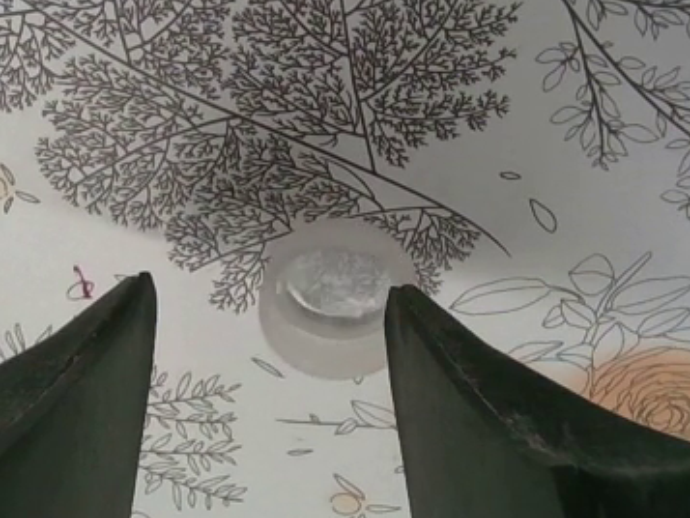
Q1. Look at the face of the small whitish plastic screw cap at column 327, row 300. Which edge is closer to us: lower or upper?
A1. the upper edge

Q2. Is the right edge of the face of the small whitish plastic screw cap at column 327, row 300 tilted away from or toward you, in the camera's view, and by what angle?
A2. toward me by 3 deg

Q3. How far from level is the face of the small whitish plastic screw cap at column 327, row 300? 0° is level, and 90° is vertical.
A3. 0 deg

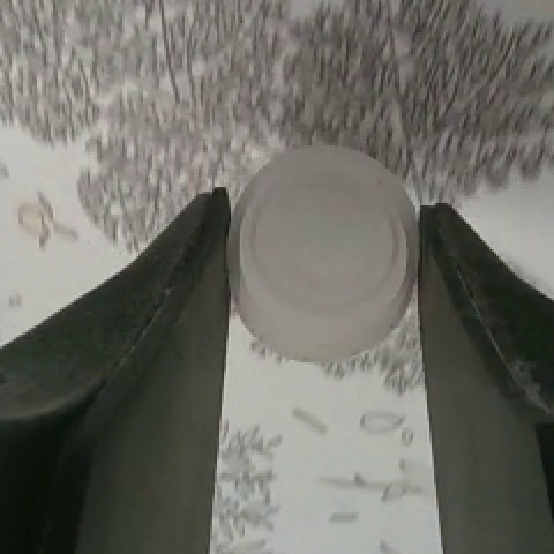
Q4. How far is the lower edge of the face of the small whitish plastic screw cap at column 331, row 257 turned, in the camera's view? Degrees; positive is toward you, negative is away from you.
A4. -20

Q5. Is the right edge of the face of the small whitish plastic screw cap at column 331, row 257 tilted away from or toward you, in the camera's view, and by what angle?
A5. toward me by 4 deg

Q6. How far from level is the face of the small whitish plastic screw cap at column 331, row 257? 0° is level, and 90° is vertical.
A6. 10 deg

